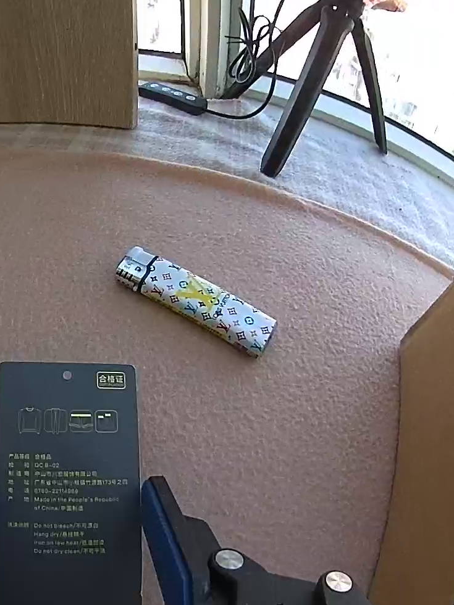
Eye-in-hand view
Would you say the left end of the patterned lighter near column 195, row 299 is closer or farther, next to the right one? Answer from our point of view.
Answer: Farther.
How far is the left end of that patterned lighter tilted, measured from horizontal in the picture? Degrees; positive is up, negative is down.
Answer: 29
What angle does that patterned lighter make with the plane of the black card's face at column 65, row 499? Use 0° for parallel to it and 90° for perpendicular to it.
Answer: 9 degrees.
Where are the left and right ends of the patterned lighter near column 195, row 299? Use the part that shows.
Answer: column 120, row 259 and column 268, row 342
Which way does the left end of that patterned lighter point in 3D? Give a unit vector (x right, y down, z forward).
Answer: x=-0.87, y=-0.48, z=0.12
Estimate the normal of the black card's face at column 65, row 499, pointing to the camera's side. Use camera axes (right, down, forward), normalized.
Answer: x=0.33, y=-0.49, z=-0.81
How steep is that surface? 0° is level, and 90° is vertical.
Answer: 9 degrees.
